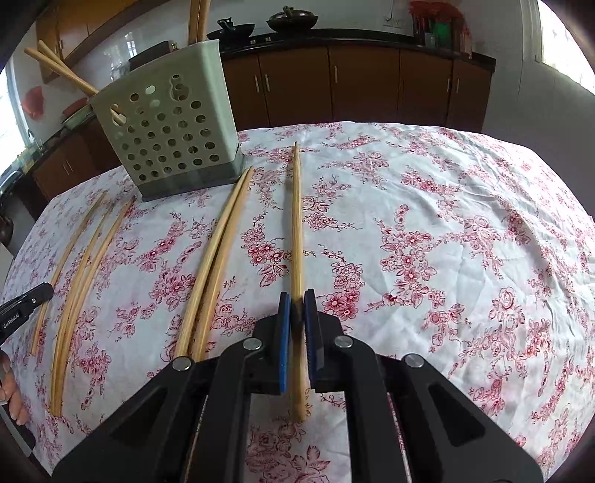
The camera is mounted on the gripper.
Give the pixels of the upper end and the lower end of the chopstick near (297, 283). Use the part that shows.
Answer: (296, 142) and (298, 421)
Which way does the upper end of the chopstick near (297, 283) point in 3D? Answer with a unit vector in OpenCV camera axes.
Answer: (-0.01, -0.77, 0.64)
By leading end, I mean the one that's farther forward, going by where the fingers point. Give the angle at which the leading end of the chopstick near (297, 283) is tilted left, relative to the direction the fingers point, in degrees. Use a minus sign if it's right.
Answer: 0
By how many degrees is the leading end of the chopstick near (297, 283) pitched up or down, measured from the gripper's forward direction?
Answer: up by 36°
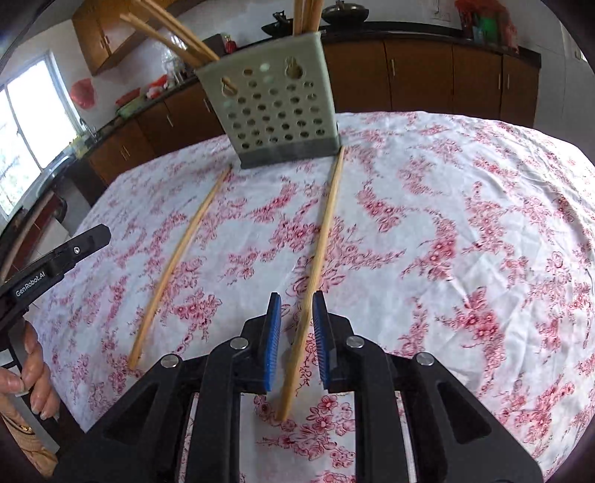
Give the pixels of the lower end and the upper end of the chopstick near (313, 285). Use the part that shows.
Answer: (278, 420) and (341, 146)
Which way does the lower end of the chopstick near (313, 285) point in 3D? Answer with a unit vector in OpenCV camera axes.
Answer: (-0.23, 0.79, -0.57)
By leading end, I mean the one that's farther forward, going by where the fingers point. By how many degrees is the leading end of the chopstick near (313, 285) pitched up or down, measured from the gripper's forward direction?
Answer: up by 39°
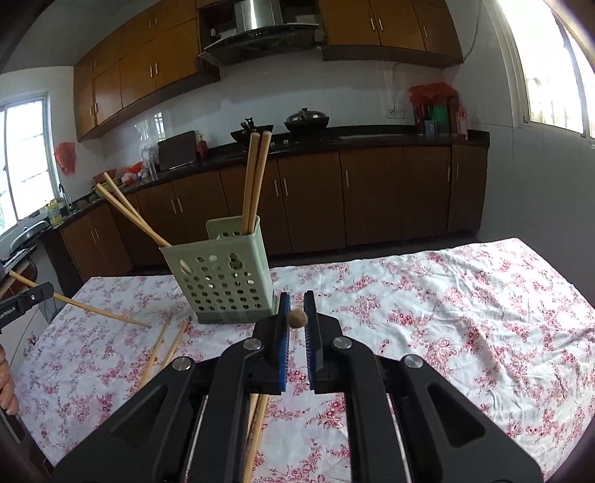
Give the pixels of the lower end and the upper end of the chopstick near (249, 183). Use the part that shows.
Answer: (243, 234) and (256, 132)
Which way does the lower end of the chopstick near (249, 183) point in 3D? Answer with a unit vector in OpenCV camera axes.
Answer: (-0.23, 0.67, 0.70)
